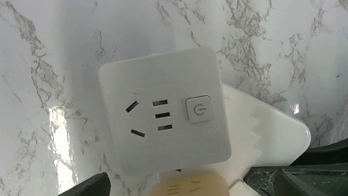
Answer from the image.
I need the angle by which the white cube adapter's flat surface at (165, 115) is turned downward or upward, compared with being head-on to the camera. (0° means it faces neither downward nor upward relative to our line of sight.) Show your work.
Normal (right, down, forward): (-0.04, 0.09, -0.99)
Result: 9 degrees downward
